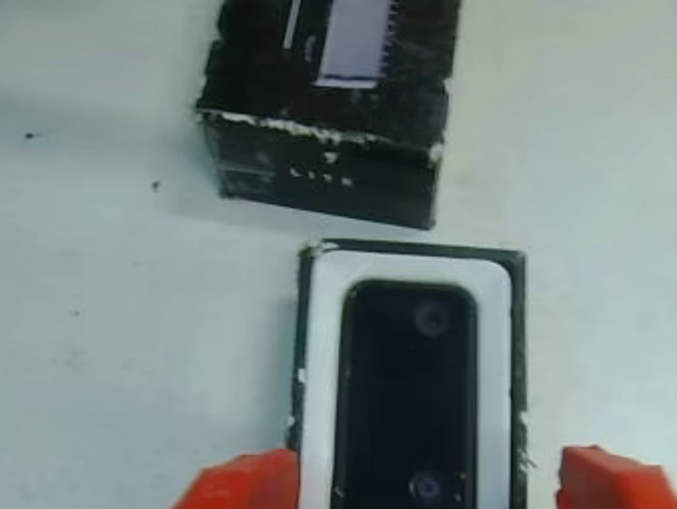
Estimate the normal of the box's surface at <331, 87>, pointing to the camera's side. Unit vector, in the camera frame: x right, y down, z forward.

x=-0.03, y=-0.53, z=-0.85

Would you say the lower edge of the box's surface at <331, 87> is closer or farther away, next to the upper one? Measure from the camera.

closer

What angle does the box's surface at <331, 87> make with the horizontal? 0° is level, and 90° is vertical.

1°

